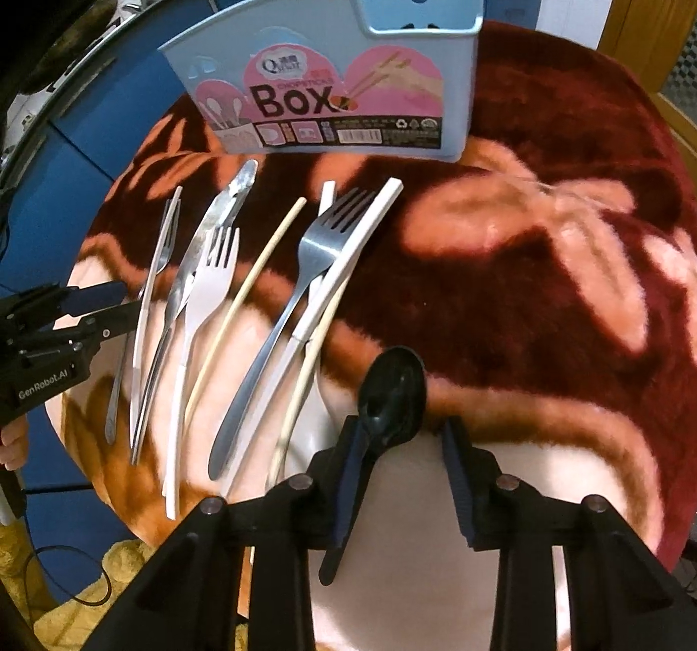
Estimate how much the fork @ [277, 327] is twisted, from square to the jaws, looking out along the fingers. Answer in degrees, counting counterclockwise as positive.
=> -29
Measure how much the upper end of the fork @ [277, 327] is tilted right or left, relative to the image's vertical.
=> right by 27 degrees
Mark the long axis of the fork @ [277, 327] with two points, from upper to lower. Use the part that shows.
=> [364, 185] and [212, 479]
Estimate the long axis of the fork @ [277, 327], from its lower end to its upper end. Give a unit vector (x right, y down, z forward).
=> (0.48, -0.88, 0.04)
